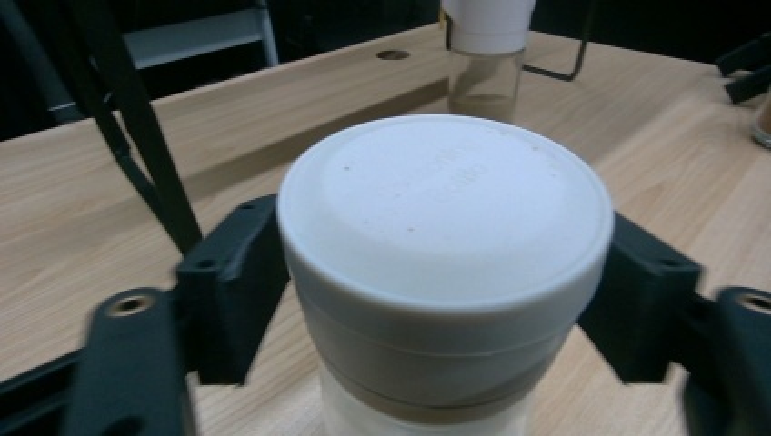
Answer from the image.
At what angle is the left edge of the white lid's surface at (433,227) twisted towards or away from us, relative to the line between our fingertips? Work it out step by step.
Normal (right, down, forward): [-0.01, -0.72, -0.69]
Line between the fingertips: [1.00, 0.00, 0.00]
Result: away by 1°
